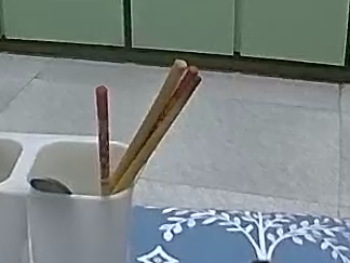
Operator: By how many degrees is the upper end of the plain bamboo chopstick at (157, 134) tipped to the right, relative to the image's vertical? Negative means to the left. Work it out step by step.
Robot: Ends: upper (198, 71); lower (114, 196)
Result: 34
